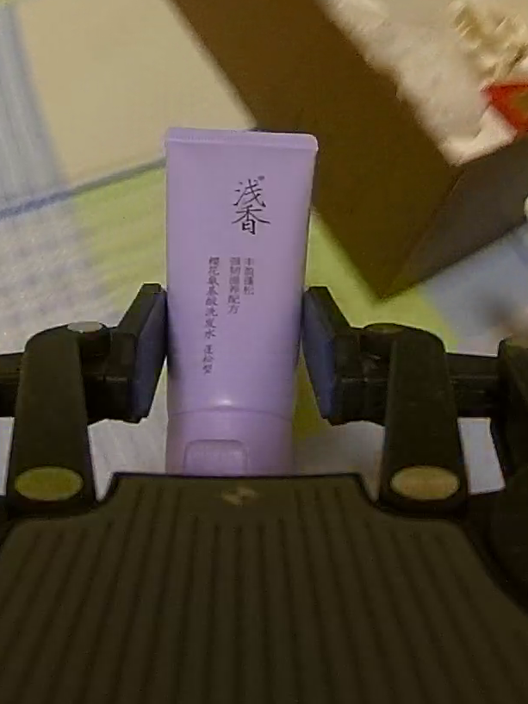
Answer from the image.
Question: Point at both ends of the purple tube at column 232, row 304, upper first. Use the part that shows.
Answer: column 236, row 129 and column 229, row 477

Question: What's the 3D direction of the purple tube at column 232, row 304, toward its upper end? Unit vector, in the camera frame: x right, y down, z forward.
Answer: [0.03, -0.92, -0.38]

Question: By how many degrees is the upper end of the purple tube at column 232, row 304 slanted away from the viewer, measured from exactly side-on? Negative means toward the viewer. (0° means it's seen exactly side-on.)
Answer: -20

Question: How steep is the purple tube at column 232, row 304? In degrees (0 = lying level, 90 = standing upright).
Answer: 44 degrees

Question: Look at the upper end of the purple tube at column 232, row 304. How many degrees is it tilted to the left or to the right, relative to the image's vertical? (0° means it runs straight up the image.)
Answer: 1 degree right

